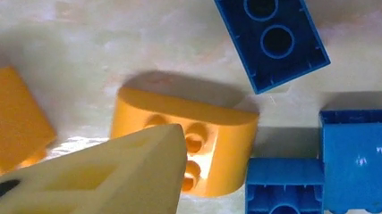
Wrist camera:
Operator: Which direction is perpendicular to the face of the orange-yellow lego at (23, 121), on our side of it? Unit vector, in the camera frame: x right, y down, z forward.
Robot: (0.82, -0.41, -0.39)
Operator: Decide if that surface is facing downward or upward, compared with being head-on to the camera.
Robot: Upward.
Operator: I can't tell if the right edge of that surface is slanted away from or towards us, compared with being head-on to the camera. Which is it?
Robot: Away from us.
